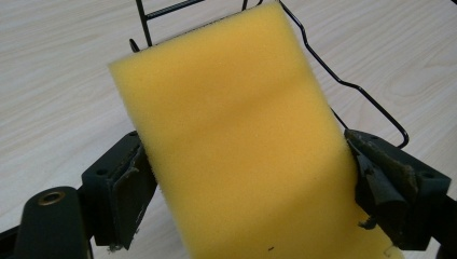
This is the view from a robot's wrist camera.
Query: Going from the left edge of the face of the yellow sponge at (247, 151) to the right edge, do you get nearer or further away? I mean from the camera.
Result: further away
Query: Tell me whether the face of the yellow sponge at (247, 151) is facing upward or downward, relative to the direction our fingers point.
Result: up
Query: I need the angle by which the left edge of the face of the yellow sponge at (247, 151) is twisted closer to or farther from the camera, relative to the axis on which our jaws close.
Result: 6° closer
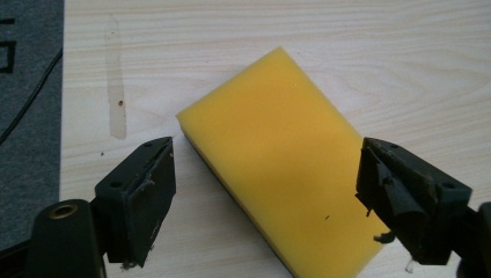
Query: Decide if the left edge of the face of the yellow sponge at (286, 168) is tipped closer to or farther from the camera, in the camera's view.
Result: closer
